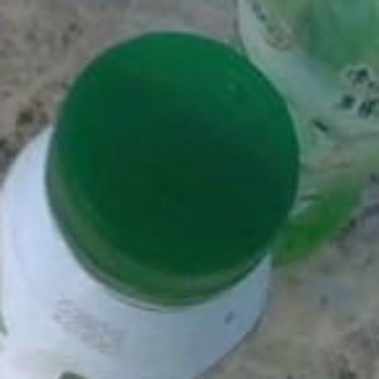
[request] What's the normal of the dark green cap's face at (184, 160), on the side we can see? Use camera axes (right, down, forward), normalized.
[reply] (0.20, -0.28, -0.94)
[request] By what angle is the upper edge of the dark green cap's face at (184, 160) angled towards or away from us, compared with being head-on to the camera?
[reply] 18 degrees away
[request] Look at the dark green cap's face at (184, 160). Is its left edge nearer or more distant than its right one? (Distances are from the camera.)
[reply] Nearer
